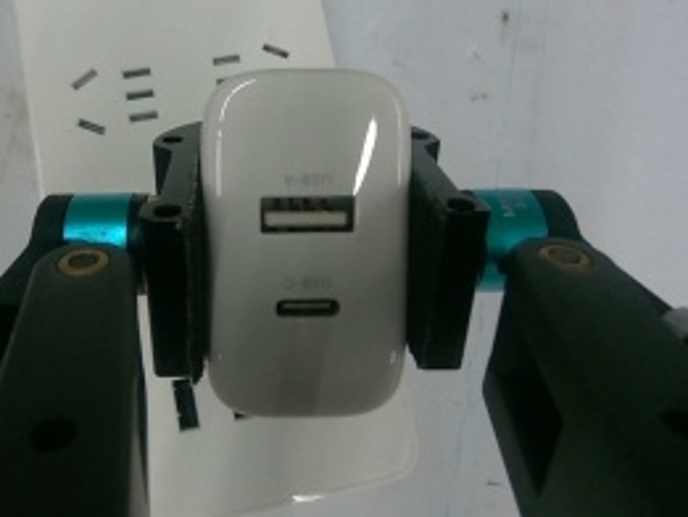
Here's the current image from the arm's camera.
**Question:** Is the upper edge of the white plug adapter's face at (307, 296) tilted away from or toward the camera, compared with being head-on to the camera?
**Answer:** toward

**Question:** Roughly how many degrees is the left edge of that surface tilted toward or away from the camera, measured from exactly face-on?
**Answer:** 5 deg toward

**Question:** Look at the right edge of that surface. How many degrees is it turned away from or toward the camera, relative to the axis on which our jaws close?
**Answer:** 2 deg toward

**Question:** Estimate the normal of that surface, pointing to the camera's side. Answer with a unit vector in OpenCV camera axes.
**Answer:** (0.14, 0.24, -0.96)

